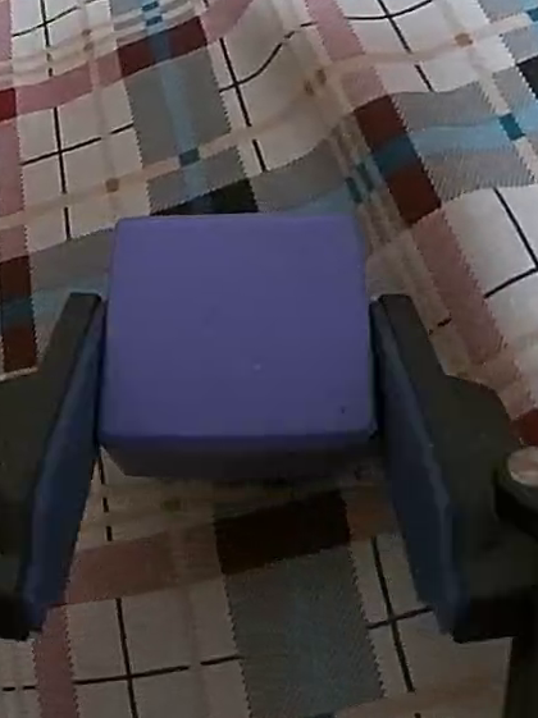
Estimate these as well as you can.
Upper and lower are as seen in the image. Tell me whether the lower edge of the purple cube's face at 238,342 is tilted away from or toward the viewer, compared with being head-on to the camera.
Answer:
toward
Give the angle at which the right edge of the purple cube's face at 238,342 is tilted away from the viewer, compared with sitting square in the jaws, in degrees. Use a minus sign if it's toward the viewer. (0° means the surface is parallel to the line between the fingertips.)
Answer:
-2
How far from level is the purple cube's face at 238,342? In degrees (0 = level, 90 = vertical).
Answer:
16°
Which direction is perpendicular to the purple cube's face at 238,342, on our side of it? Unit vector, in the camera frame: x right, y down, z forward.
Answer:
[0.02, -0.37, -0.93]
